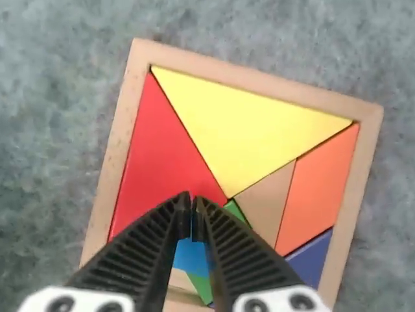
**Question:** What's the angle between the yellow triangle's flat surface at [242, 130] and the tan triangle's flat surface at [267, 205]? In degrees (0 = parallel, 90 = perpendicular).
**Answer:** 1°

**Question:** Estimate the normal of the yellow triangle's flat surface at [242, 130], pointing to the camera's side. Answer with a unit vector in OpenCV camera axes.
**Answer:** x=0.05, y=0.03, z=-1.00

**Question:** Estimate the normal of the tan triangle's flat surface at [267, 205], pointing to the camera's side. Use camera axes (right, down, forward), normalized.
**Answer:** x=0.04, y=0.02, z=-1.00

